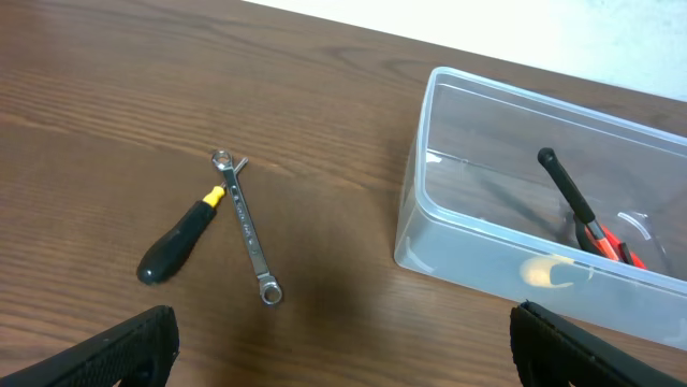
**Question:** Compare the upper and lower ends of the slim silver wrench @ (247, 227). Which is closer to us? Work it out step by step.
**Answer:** Ends: upper (221, 149); lower (273, 304)
Axis, lower to upper (right, down, forward): x=-0.41, y=-0.74, z=0.52
Result: The lower end.

